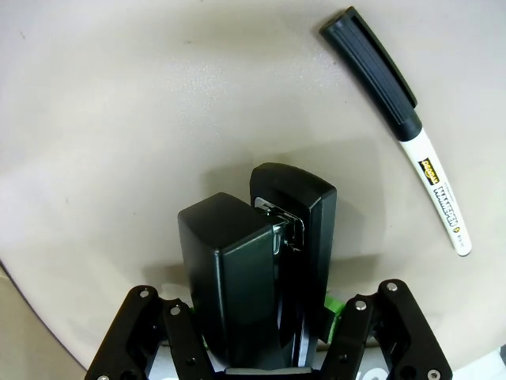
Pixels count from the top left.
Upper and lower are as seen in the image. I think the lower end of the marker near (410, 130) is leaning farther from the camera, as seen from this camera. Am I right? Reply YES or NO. YES
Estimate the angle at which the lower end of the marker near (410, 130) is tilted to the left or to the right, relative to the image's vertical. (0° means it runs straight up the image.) right by 28°
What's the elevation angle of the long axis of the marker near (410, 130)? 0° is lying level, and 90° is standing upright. 3°
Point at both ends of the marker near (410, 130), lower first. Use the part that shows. (464, 256) and (336, 17)
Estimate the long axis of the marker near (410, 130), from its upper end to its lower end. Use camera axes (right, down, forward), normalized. x=0.67, y=0.62, z=0.40
